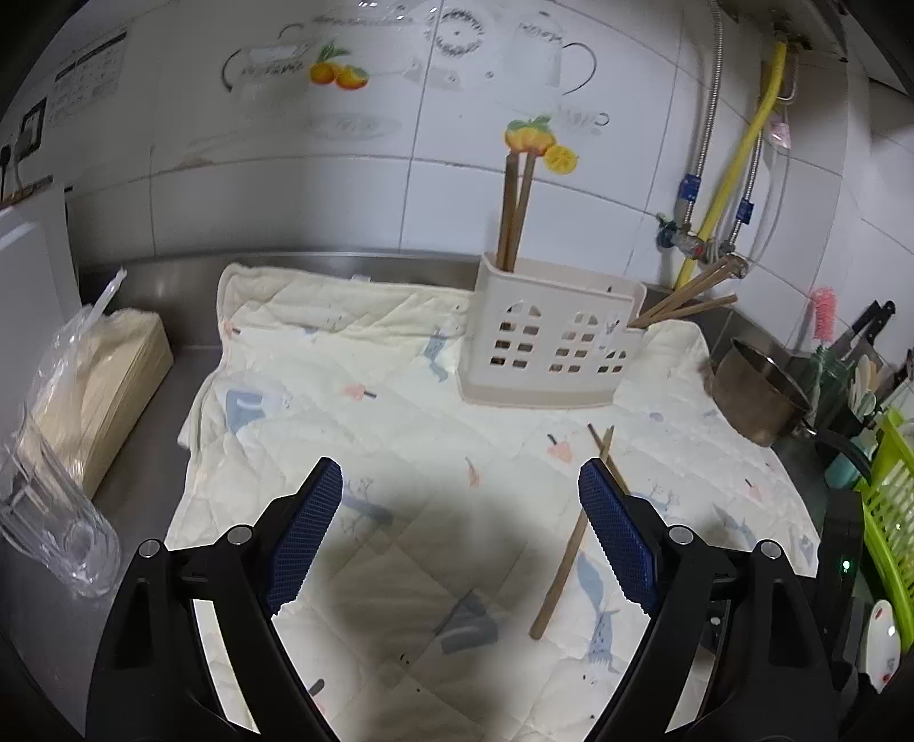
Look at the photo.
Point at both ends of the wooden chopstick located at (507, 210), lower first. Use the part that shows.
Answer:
(500, 269) and (514, 152)
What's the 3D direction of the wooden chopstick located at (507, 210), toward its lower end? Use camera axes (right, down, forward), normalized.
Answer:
x=-0.02, y=0.58, z=0.82
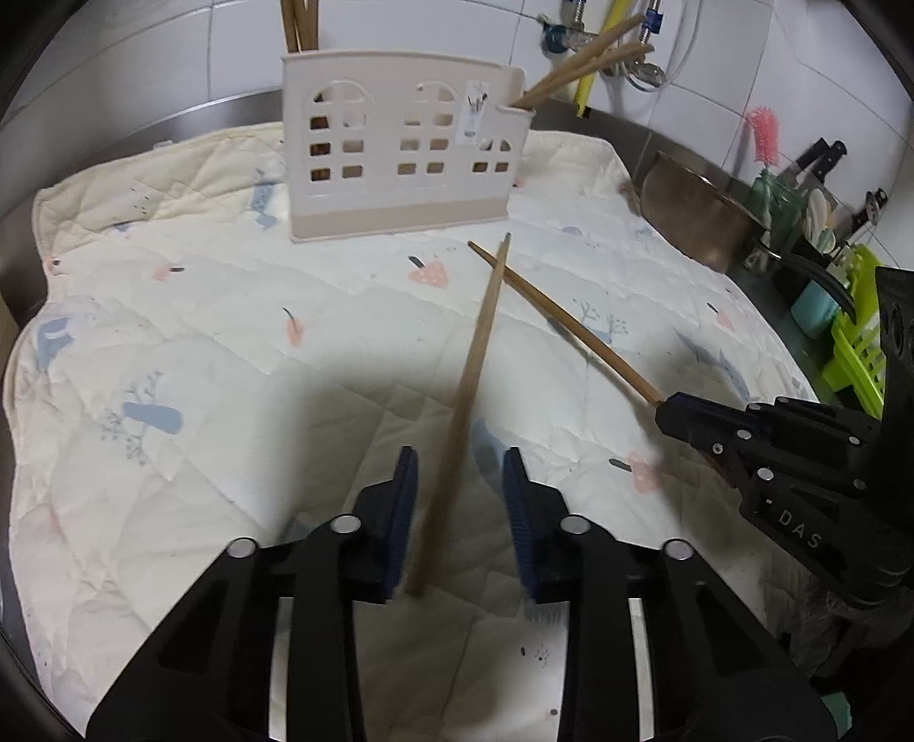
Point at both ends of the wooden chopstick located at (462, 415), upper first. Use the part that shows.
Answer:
(506, 232) and (415, 595)
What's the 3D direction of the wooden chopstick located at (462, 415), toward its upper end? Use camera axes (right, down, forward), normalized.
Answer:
x=0.21, y=-0.75, z=0.63
